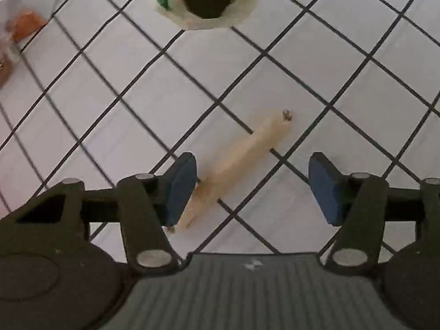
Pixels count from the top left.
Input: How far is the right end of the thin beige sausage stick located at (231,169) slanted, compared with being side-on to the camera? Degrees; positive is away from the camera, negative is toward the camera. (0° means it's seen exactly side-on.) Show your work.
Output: Ends: right (289,110); left (173,226)
Axis, left to right (right, down, forward): x=0.71, y=-0.71, z=-0.04
Result: -2
